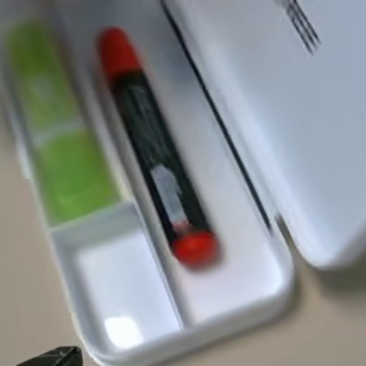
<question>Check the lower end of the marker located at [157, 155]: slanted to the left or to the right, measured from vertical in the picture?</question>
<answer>Right</answer>
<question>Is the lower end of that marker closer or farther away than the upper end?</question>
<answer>Closer</answer>
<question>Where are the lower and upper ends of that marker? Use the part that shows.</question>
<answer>[201, 266] and [107, 29]</answer>
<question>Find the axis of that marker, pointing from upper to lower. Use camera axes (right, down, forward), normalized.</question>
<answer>[0.32, 0.77, -0.56]</answer>
